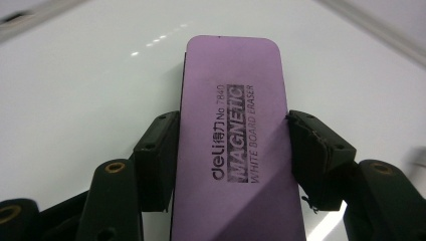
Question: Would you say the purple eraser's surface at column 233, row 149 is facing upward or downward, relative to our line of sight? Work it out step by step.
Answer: Normal (right, down, forward): [0.05, -0.39, -0.92]
Result: up

